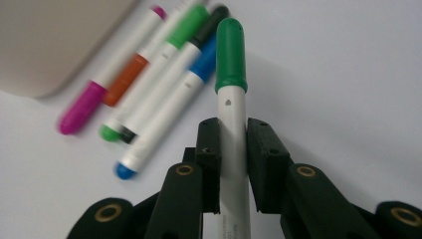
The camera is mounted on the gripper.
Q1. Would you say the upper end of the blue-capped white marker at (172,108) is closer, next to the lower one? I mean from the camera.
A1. no

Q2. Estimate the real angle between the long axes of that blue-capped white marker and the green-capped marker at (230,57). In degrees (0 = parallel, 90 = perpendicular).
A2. 33°

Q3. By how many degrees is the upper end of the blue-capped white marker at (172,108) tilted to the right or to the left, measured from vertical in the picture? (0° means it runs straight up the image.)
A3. right by 37°

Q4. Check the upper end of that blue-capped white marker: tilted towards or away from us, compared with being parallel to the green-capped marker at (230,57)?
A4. towards

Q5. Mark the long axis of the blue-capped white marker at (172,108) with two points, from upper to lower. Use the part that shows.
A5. (222,42) and (120,177)

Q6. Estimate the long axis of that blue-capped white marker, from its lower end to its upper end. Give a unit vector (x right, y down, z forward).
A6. [0.57, -0.80, 0.19]

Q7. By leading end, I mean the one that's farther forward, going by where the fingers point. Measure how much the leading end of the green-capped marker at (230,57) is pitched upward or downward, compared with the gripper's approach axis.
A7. up by 54°

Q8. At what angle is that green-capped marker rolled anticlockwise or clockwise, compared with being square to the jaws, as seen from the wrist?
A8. clockwise by 2°

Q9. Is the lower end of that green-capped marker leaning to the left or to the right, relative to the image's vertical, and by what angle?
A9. 0°

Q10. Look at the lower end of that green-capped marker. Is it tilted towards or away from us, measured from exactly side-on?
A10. towards

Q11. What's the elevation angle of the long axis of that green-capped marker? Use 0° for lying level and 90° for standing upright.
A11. 2°

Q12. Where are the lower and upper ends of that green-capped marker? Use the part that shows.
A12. (230,92) and (230,18)

